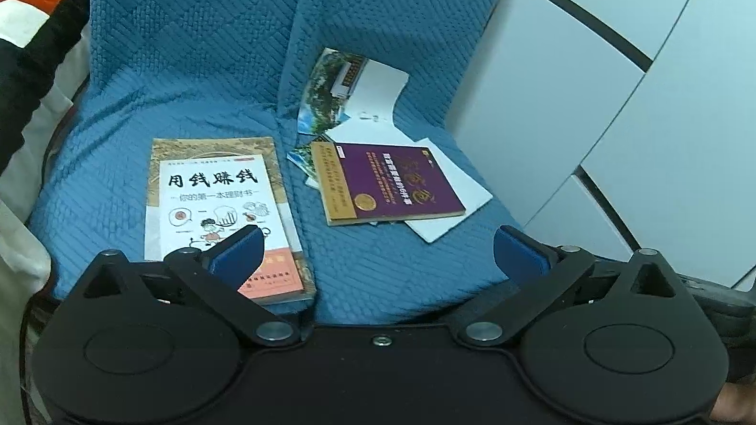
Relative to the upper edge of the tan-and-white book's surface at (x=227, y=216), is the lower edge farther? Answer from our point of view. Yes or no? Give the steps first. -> Normal (right, down, forward): x=0.26, y=-0.63, z=-0.74
Result: no
